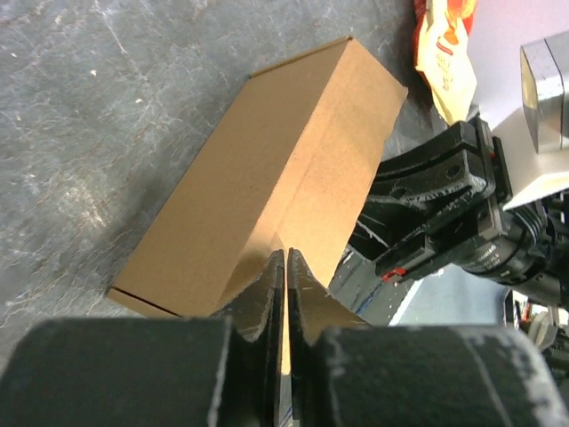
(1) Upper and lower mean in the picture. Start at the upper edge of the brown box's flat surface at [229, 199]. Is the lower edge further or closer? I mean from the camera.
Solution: Closer
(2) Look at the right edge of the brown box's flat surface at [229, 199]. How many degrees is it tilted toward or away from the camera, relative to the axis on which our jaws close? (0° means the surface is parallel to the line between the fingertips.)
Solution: Toward by 34 degrees
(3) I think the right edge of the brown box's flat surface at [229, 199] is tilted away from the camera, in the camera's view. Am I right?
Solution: No
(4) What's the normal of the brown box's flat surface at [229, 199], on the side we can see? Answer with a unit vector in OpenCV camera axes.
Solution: (-0.56, -0.56, -0.61)
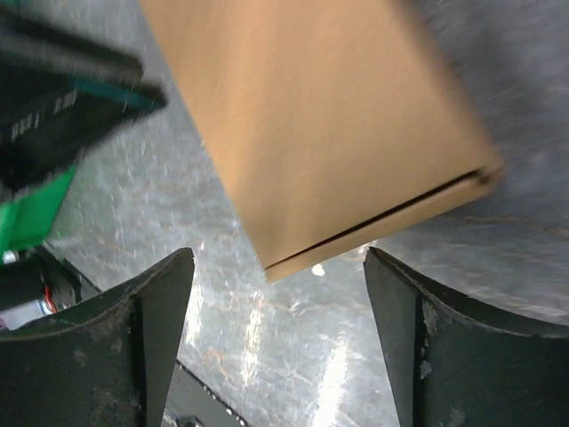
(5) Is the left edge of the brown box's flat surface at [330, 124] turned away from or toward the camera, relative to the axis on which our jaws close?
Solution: Away
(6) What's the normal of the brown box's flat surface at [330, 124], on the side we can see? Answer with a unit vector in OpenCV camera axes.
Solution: (-0.58, 0.19, -0.79)
